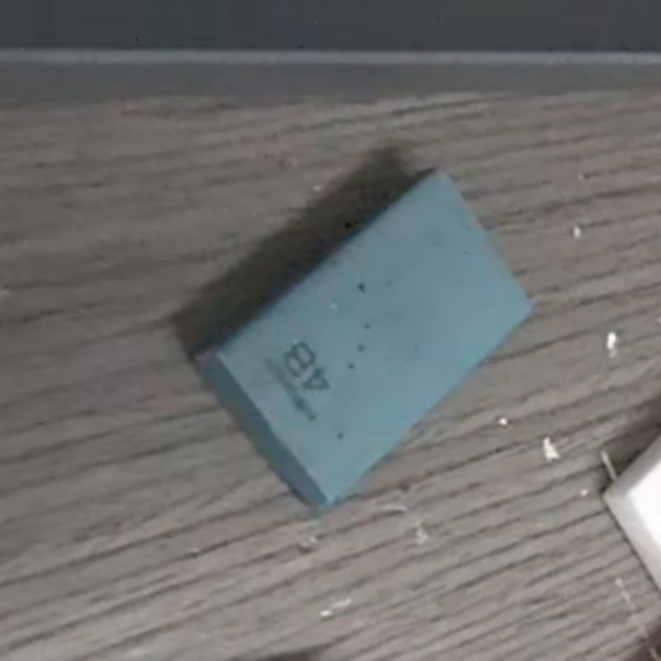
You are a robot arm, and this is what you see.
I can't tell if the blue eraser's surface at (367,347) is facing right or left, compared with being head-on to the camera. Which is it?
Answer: Right
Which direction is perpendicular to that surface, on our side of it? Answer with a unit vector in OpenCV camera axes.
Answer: [0.45, -0.12, -0.89]
